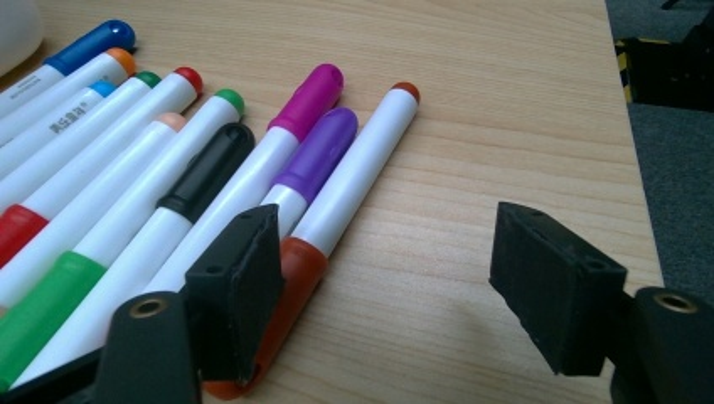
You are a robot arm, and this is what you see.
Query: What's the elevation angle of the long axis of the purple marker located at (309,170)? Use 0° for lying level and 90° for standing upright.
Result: 2 deg
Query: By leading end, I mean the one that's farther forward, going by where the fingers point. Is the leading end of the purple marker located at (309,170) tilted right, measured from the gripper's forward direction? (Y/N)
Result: Y
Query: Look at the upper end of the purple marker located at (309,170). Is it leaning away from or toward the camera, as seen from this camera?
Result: away from the camera
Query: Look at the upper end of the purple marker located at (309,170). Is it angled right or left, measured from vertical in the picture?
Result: right
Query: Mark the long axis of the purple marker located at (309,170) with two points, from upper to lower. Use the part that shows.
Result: (349,109) and (268,231)
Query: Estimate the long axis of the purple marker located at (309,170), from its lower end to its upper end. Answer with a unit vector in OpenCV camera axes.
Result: x=0.43, y=-0.78, z=0.46
